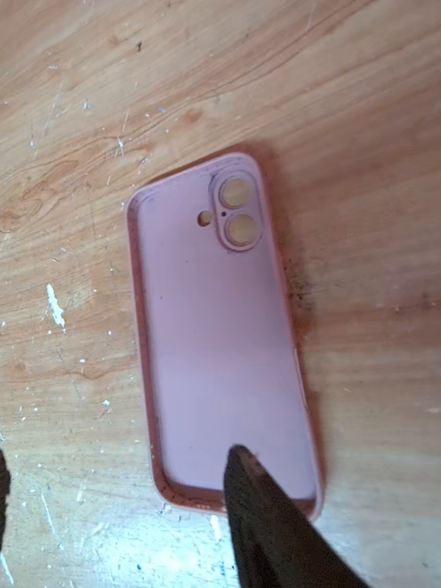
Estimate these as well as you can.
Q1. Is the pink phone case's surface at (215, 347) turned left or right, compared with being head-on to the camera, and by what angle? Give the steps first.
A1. Normal (right, down, forward): (-0.27, -0.06, -0.96)
Result: 17 deg left

